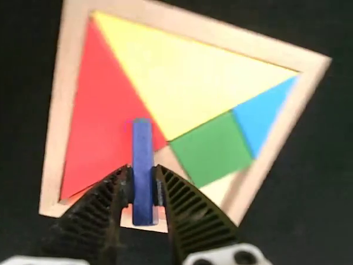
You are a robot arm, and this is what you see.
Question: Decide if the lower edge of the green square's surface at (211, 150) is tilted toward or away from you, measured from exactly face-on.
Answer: Away.

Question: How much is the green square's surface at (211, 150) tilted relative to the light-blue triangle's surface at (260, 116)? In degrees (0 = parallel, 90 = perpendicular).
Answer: 4 deg.

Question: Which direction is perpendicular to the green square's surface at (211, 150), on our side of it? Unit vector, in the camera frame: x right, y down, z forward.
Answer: (0.12, 0.38, -0.92)

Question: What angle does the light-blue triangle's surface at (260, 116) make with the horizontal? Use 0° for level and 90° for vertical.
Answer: 4 deg.

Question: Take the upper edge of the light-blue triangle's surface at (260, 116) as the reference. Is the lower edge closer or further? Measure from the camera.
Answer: Further.

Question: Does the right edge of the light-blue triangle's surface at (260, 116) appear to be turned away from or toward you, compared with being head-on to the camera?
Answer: Away.

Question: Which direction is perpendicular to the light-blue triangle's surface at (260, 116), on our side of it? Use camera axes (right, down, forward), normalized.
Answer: (0.20, 0.38, -0.90)

